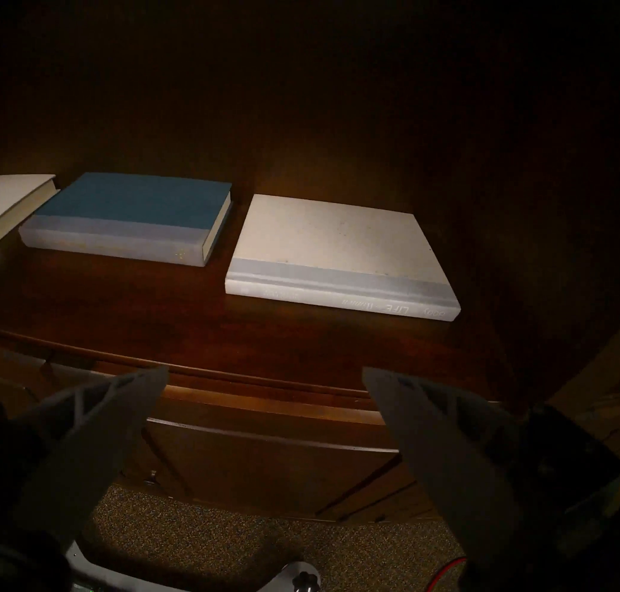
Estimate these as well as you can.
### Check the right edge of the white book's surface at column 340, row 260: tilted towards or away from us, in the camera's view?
Away.

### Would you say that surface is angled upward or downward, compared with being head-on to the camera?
Up.

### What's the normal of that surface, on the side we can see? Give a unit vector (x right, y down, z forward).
(0.16, -0.71, -0.68)

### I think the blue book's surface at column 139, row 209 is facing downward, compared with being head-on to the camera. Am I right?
No.

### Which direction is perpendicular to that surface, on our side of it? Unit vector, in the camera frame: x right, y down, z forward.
(0.17, -0.70, -0.70)

